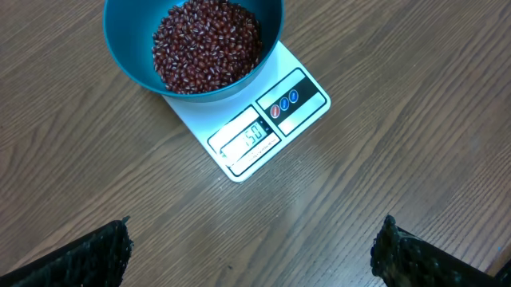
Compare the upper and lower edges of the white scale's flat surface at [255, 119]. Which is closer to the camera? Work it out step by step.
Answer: Normal (right, down, forward): [0.04, -0.12, -0.99]
Result: the lower edge
